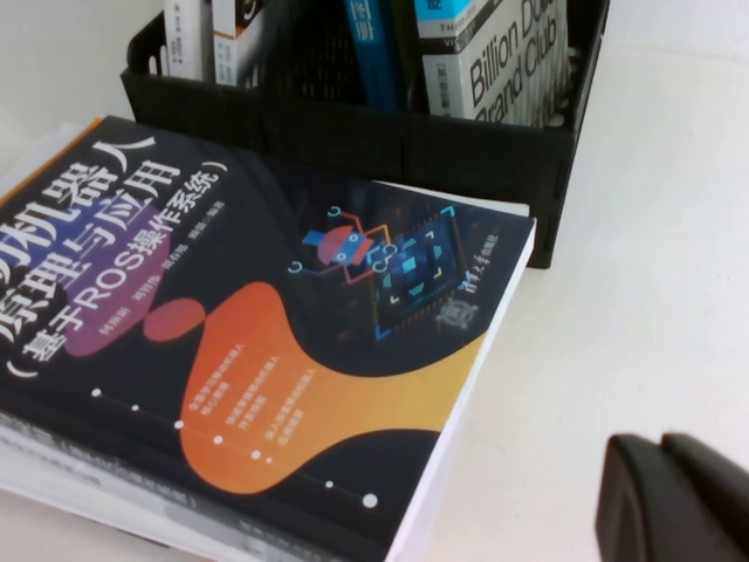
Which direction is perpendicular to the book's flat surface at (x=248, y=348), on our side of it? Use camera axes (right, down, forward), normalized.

x=-0.05, y=-0.70, z=-0.72

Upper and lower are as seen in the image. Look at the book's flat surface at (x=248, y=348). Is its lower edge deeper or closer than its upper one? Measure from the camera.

closer

